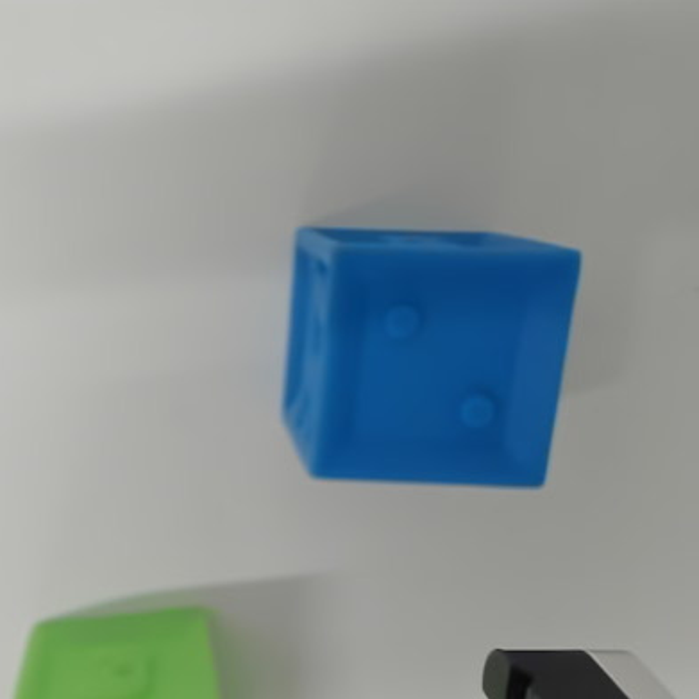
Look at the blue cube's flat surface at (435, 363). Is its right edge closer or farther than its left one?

farther

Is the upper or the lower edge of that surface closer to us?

the upper edge

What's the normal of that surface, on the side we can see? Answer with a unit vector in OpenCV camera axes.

(0.20, 0.16, -0.97)

